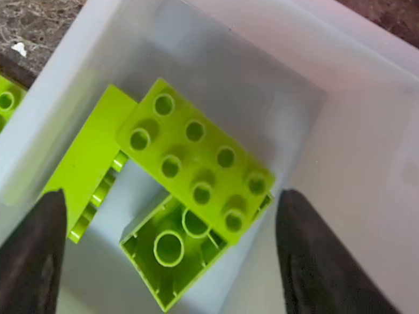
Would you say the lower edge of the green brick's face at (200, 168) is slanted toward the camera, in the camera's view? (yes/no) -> no
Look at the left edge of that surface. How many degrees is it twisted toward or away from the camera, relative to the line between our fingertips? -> toward the camera by 3°
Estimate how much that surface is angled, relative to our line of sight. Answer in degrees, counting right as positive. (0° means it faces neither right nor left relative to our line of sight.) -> 9
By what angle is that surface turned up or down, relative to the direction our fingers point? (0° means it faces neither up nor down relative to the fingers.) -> up by 36°
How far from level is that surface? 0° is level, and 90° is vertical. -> 6°
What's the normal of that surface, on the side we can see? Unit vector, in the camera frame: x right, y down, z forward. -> x=0.17, y=0.21, z=-0.96
